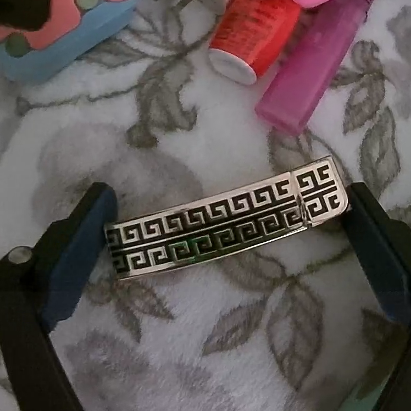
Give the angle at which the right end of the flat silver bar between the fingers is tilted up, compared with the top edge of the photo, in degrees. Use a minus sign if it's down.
18

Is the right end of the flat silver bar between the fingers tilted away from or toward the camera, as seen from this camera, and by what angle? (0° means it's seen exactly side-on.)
1° toward the camera.

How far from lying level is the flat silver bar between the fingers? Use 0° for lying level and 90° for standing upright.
0°.

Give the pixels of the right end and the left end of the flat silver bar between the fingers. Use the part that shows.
343,181 and 109,257

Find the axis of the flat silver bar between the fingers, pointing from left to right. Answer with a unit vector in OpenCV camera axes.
(0.95, -0.31, -0.06)

